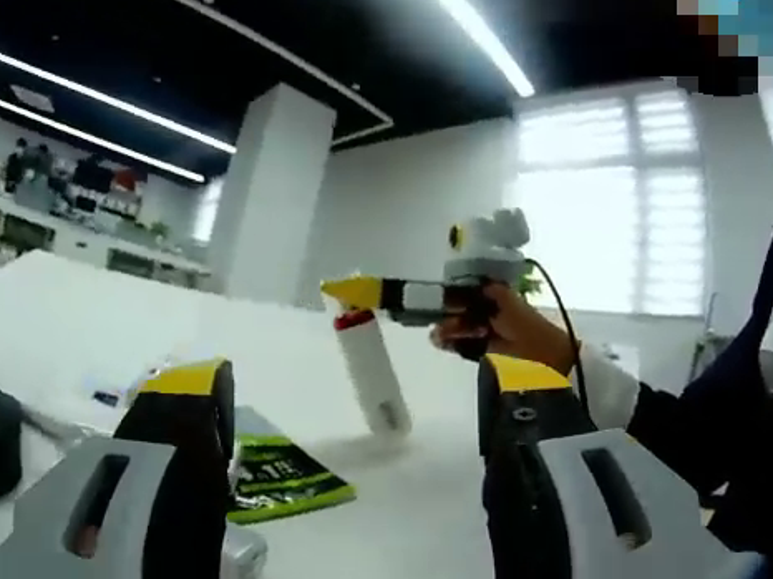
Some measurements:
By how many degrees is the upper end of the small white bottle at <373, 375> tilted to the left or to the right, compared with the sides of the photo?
19° left
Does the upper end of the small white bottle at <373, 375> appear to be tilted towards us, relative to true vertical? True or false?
true
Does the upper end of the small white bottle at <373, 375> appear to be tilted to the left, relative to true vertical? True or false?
true
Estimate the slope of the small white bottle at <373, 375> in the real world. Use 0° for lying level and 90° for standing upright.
60°
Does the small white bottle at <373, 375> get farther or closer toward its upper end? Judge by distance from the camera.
closer
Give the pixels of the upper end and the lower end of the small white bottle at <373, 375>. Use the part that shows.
<351, 310> and <395, 439>
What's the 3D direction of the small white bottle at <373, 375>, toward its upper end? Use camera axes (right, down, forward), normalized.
x=-0.30, y=-0.94, z=-0.19
